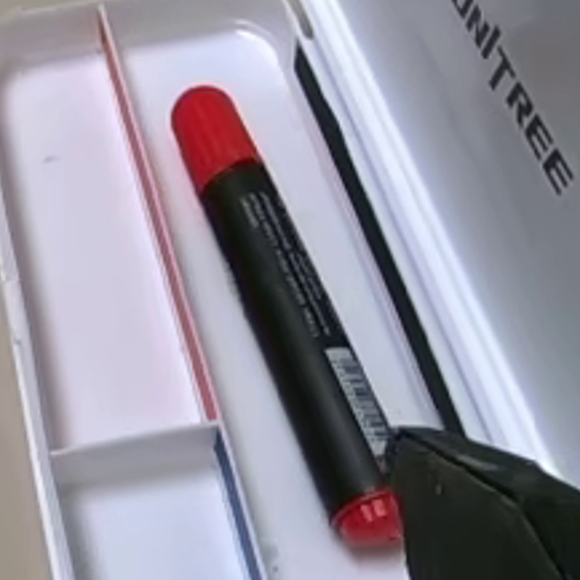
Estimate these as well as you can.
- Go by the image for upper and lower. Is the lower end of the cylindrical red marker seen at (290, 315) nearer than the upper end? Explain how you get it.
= Ends: lower (387, 544); upper (193, 89)
Axis, upper to lower (right, down, forward): [0.34, 0.78, -0.52]
Result: Yes.
